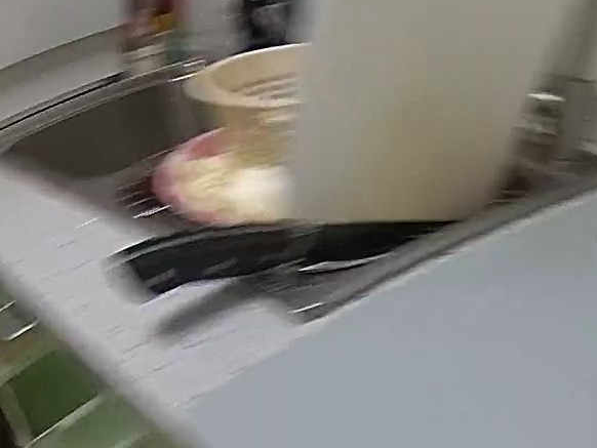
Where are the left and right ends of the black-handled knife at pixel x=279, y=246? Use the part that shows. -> x=120, y=271 and x=440, y=237
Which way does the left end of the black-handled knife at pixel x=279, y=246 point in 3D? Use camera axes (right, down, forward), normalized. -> [-0.75, 0.03, -0.67]
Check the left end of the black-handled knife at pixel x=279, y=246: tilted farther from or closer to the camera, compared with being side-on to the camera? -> Closer
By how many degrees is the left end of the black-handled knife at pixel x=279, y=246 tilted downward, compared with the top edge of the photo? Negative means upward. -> 6
